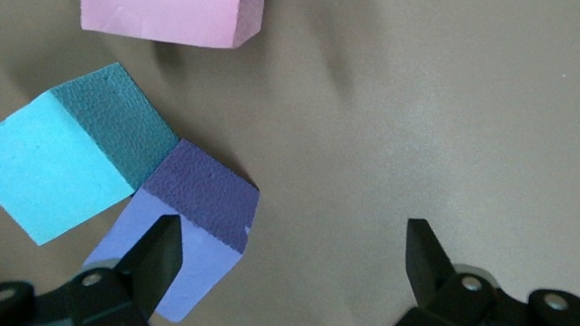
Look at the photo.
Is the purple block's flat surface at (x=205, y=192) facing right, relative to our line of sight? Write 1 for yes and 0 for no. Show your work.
Normal (right, down, forward): (0.61, -0.68, -0.41)
Result: 1
